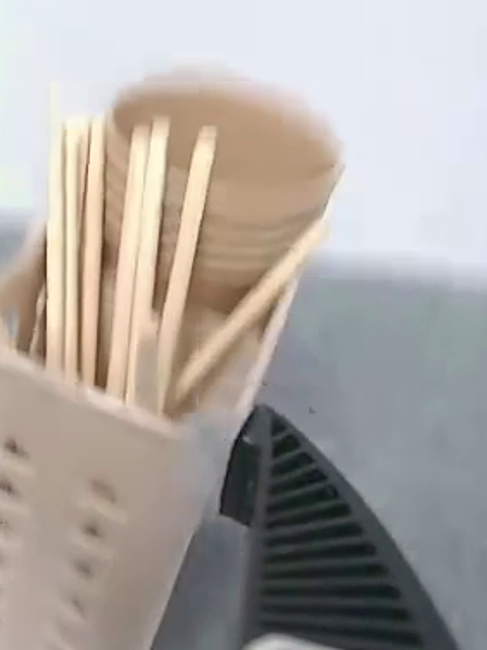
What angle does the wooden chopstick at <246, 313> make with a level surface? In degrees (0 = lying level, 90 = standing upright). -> 63°
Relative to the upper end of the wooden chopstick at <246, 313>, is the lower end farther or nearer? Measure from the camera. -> farther
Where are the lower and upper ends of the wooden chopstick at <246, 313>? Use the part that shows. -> <169, 402> and <326, 220>
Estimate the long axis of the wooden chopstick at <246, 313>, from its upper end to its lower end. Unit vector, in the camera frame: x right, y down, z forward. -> [-0.62, 0.74, 0.27]
